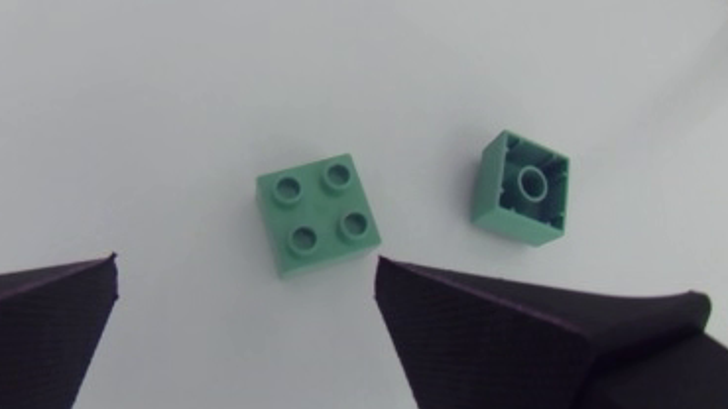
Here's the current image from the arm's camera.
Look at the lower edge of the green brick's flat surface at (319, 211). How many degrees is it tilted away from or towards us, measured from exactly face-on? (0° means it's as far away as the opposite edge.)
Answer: 15 deg towards
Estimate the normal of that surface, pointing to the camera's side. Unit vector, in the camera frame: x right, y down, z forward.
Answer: [0.20, -0.27, -0.94]
